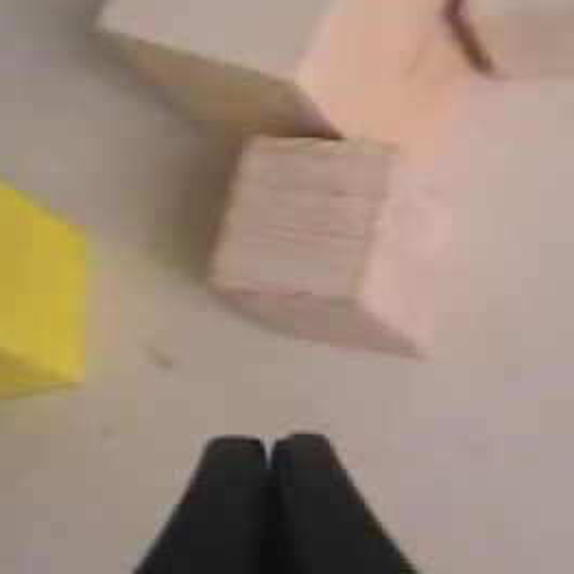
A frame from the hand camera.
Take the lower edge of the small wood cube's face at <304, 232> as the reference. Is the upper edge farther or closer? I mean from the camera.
Farther.

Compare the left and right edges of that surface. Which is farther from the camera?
The left edge.

